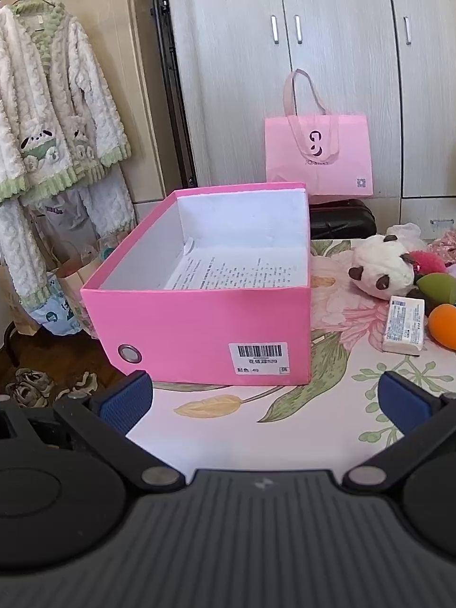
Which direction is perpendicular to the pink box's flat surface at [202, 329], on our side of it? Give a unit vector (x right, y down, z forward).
x=-0.19, y=0.59, z=-0.79

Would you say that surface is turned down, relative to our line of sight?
yes

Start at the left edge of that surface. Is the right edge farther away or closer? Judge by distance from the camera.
closer

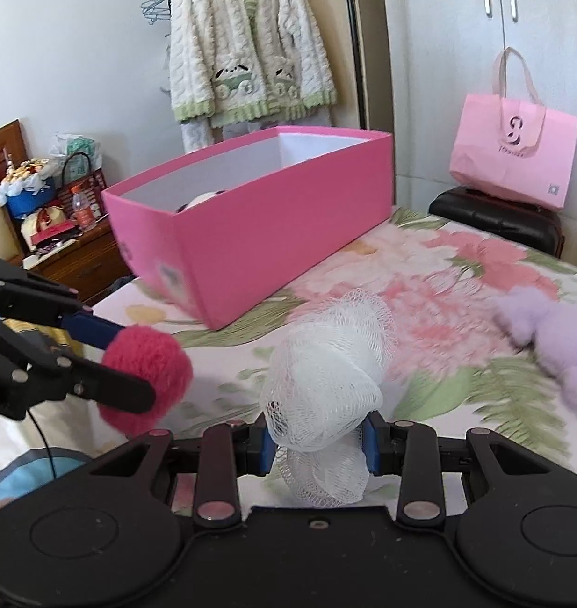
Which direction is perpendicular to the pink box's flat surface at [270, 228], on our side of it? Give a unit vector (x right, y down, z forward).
x=0.70, y=0.36, z=-0.62

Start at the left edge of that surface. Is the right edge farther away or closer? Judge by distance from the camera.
farther away

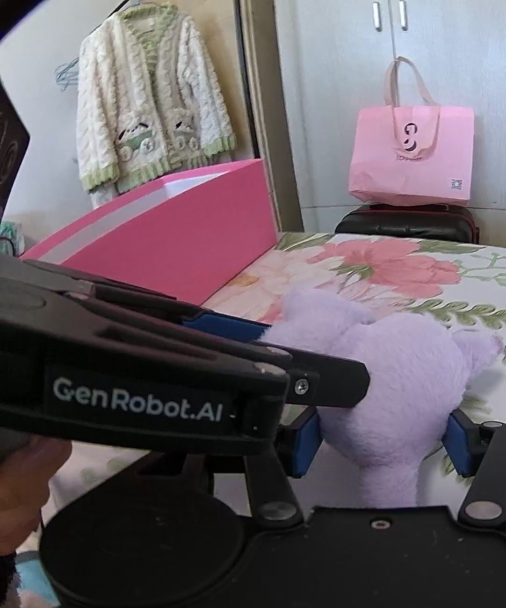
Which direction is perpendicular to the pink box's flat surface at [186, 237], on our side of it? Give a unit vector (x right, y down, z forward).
x=0.79, y=0.11, z=-0.61

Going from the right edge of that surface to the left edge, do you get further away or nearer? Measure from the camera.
nearer

